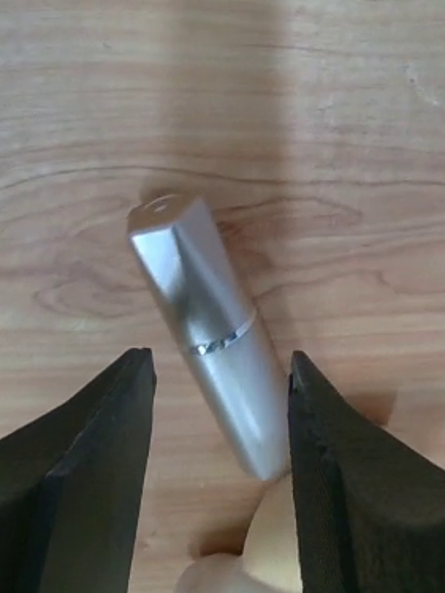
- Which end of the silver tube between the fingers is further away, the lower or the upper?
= lower
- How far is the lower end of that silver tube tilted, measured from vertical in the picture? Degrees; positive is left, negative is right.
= -24
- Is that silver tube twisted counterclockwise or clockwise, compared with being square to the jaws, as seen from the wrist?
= counterclockwise
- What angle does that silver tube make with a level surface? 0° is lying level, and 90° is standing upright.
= 2 degrees
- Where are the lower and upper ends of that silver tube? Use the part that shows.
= <283, 475> and <161, 196>
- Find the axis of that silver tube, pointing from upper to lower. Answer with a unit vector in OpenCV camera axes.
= x=0.32, y=0.77, z=0.55
